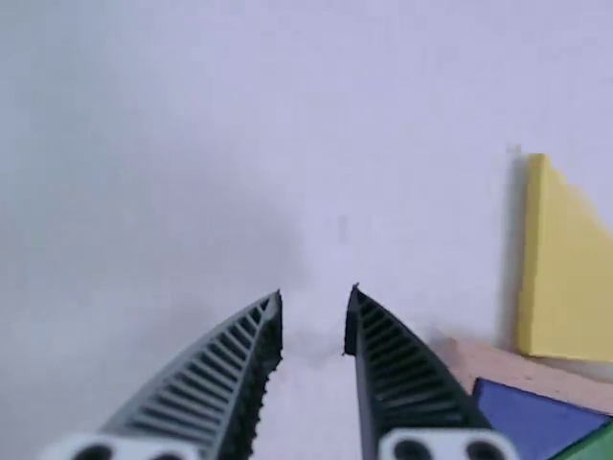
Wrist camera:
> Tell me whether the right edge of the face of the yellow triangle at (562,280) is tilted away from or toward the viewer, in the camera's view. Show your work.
Normal (right, down, forward): [0.13, 0.02, -0.99]
Result: away from the viewer
